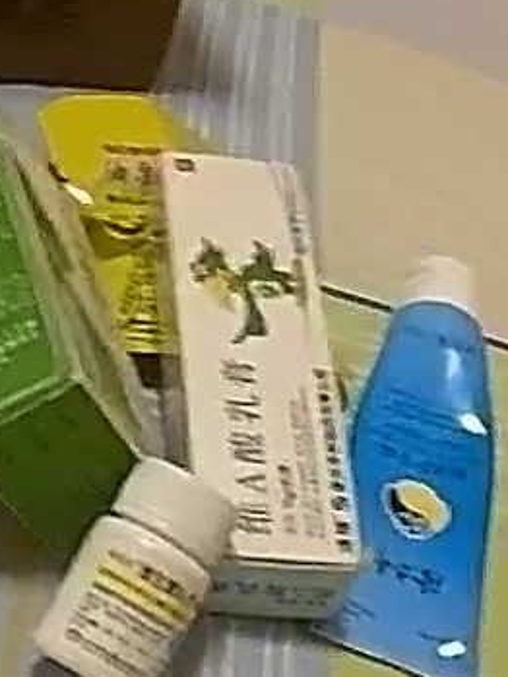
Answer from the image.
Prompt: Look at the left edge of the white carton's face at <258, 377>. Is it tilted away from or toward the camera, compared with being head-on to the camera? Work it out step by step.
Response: Normal (right, down, forward): [0.25, -0.62, -0.75]
Result: toward the camera

